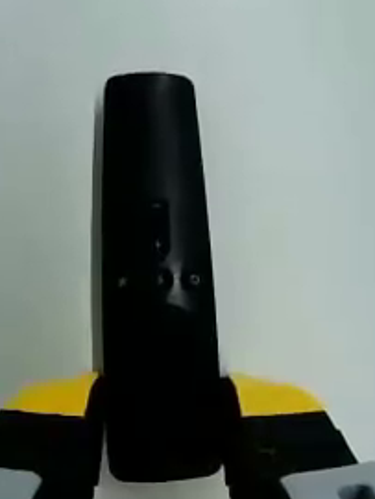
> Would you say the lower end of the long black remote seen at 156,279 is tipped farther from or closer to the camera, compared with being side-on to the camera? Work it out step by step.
Ends: lower 168,481; upper 147,75
Axis, upper to lower (right, down, forward): [0.07, 0.96, -0.26]
Result: closer to the camera
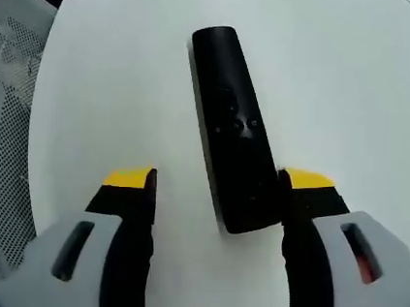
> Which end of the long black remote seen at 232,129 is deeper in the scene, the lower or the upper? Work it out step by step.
Ends: lower 255,229; upper 209,27
Axis, upper to lower (right, down, forward): [0.17, 0.98, -0.14]
Result: the upper end
